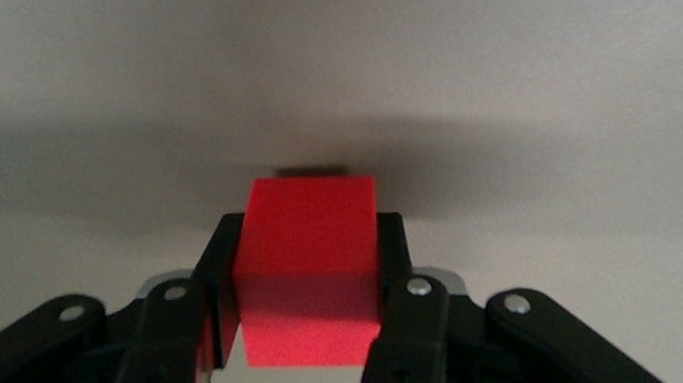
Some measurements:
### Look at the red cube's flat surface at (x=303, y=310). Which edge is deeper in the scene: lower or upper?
lower

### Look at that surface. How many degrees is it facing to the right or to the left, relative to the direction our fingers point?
left by 2°

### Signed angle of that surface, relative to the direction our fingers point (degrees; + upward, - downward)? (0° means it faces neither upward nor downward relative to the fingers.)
-15

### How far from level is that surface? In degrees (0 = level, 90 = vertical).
2°

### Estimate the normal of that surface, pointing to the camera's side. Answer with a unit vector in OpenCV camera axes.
x=-0.03, y=0.59, z=-0.81

